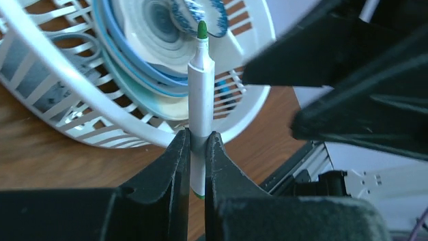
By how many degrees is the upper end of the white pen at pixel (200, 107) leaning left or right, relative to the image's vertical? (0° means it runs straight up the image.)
2 degrees right
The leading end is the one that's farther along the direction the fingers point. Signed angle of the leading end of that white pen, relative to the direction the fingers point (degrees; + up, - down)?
71
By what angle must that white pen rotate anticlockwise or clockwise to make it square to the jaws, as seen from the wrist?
turn it 3 degrees anticlockwise
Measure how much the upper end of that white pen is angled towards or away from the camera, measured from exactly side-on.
37 degrees towards
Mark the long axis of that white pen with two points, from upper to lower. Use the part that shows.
(203, 20) and (197, 198)
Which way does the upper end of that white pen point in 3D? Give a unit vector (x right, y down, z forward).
(0.05, -0.81, -0.58)
